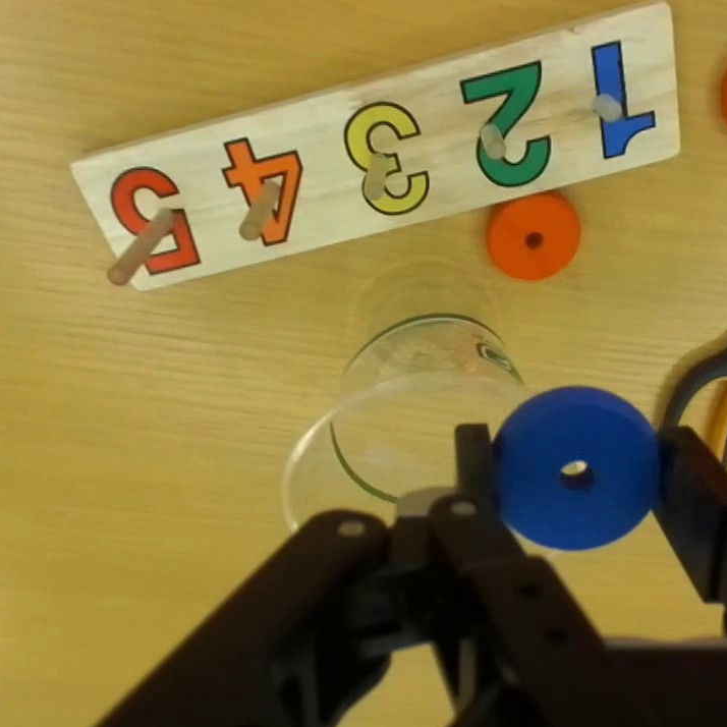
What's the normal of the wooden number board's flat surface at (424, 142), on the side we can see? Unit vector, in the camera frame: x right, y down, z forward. [-0.04, 0.54, -0.84]
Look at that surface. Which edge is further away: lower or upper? The lower edge.
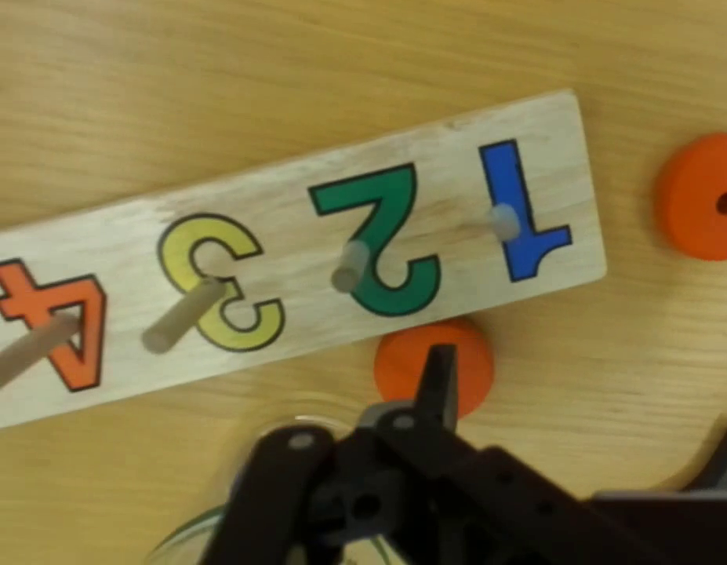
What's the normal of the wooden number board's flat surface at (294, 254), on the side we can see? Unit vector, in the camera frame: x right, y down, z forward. [-0.14, 0.39, -0.91]
